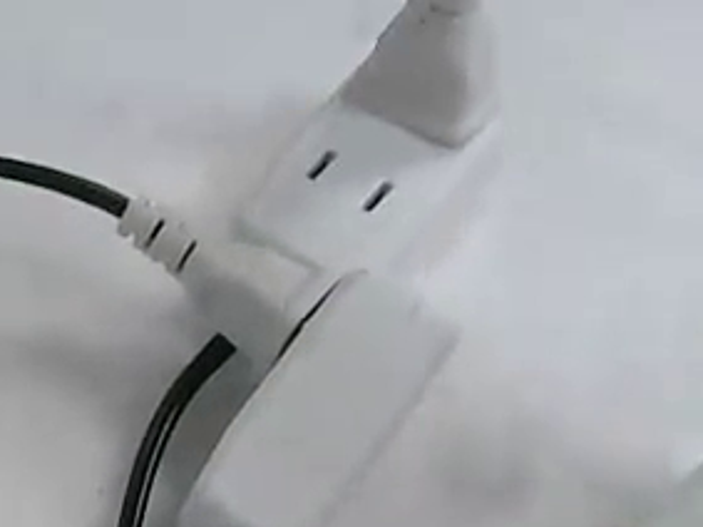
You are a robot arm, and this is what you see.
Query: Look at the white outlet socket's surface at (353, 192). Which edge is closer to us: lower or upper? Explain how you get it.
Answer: Normal (right, down, forward): x=0.25, y=-0.55, z=-0.80
Result: Lower
